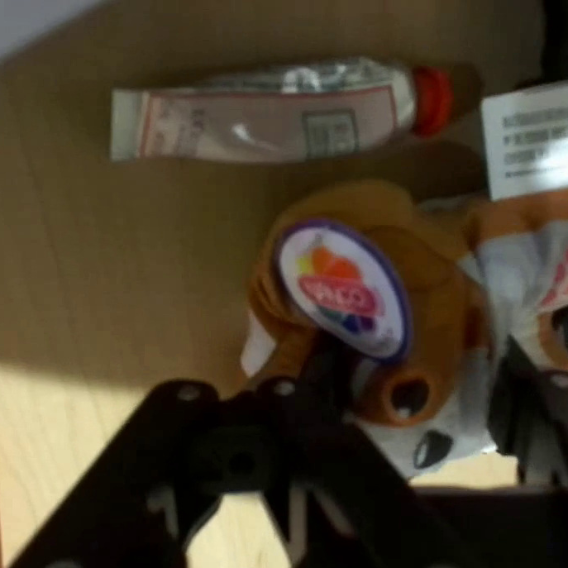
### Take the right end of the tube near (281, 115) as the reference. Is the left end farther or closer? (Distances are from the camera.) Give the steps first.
Ends: left (107, 136); right (456, 93)
Axis, right to left (right, down, forward): [-0.93, 0.20, -0.31]
Result: Closer.

